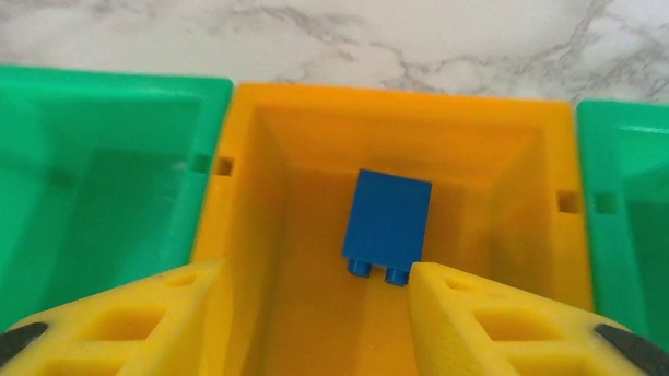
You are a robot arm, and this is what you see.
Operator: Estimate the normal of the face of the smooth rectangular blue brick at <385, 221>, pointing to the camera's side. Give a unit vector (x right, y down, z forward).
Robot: [-0.08, -0.23, -0.97]
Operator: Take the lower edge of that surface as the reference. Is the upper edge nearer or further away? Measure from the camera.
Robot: further away
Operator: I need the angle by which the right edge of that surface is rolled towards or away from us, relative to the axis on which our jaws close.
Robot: towards us by 6 degrees
